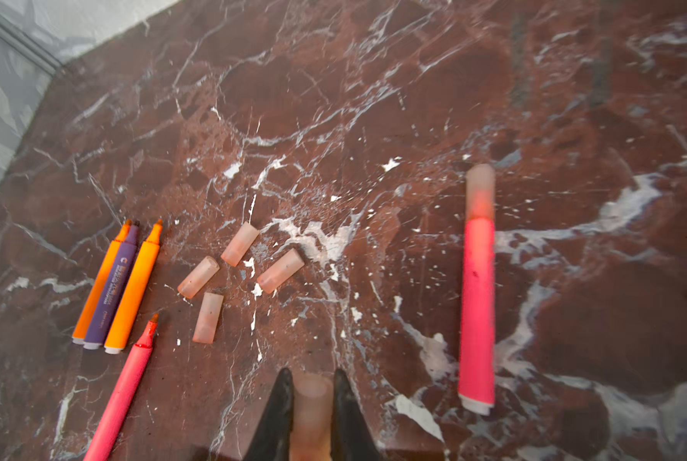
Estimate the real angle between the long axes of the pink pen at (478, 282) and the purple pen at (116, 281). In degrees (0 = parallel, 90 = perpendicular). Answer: 4°
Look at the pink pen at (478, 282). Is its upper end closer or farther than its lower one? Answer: farther
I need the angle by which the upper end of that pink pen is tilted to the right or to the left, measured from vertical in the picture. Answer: right by 2°
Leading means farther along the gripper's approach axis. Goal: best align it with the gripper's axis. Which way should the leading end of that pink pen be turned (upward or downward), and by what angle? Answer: turn it down by 46°
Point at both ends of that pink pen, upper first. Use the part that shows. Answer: (481, 164) and (474, 411)
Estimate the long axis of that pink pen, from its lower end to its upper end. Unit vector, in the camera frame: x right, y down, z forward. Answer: x=0.17, y=-0.93, z=0.32
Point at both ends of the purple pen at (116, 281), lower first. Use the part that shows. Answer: (91, 349) and (137, 221)
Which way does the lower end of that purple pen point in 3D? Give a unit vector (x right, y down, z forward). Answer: x=-0.11, y=0.94, z=-0.34
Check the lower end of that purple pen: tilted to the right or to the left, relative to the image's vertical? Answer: left
